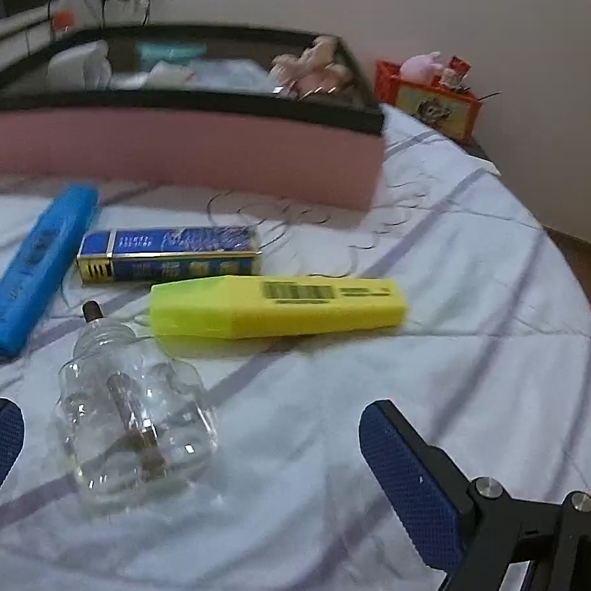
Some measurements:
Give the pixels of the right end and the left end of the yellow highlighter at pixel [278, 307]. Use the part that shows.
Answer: [406, 304] and [149, 308]
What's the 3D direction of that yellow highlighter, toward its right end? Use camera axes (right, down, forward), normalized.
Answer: x=0.97, y=-0.01, z=0.24
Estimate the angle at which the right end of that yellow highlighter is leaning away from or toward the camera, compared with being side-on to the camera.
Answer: 13 degrees away from the camera
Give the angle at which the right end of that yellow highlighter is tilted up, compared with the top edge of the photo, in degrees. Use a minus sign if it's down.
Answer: 1
